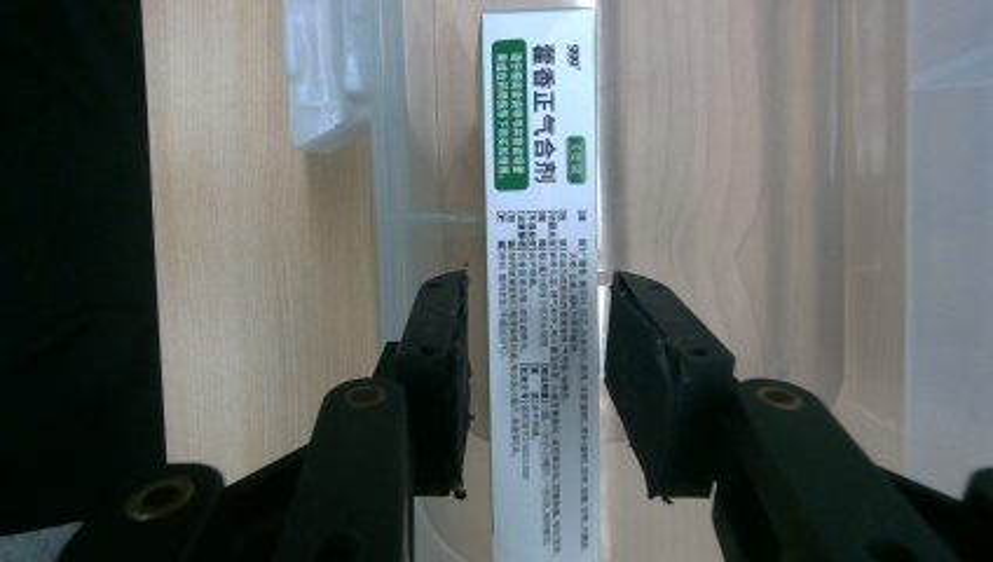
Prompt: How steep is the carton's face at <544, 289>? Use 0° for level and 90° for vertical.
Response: 1 degree

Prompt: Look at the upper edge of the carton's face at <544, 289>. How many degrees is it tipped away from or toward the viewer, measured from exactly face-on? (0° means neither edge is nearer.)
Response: 4 degrees toward

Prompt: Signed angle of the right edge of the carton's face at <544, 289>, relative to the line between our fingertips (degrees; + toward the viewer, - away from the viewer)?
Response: 0

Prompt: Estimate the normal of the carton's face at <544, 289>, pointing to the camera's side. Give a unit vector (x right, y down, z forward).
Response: x=0.00, y=0.05, z=-1.00

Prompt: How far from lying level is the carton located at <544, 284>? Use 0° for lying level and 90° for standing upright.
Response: 0 degrees

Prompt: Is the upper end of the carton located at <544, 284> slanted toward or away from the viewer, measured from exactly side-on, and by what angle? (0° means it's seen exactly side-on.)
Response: 4 degrees toward

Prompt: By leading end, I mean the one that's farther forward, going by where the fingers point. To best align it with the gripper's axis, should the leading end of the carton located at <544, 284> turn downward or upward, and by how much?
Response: turn it 75 degrees down

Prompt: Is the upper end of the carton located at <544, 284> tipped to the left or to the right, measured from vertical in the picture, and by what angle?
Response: 2 degrees left

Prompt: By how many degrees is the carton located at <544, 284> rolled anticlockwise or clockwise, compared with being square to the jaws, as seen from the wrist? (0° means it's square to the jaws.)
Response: 3 degrees anticlockwise

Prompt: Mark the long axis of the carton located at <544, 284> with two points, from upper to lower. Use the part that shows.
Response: <534, 8> and <553, 561>

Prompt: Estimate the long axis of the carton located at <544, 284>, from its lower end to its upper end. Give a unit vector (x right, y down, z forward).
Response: x=-0.04, y=-1.00, z=-0.05

